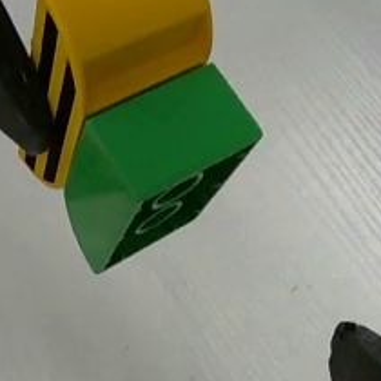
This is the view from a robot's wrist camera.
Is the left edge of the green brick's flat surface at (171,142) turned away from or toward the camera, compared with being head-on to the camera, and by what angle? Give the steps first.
Normal (right, down, forward): x=0.32, y=-0.28, z=-0.91
Result: Toward the camera by 18°
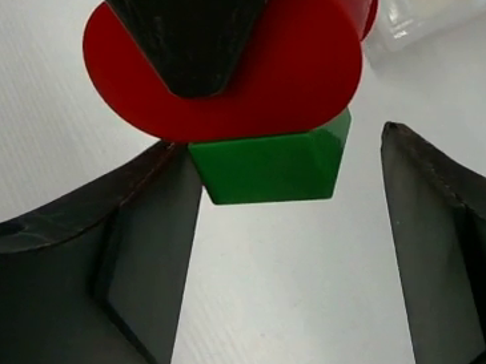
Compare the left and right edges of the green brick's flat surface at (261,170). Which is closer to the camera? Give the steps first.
Normal (right, down, forward): x=-0.22, y=0.69, z=-0.69
Result: The right edge
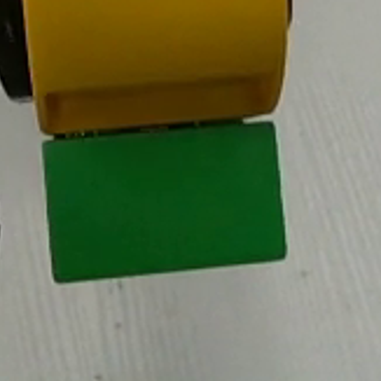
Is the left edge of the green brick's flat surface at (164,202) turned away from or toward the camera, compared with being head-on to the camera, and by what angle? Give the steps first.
Normal (right, down, forward): x=0.10, y=0.19, z=-0.98
Result: Toward the camera by 5°
